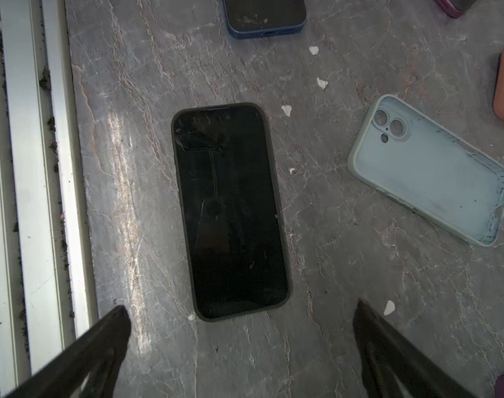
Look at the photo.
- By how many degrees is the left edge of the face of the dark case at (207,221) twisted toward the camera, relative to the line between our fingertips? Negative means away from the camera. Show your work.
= Normal (right, down, forward): x=0.26, y=-0.04, z=-0.96
Line between the fingertips: x=1.00, y=0.00, z=0.06
Result: 11
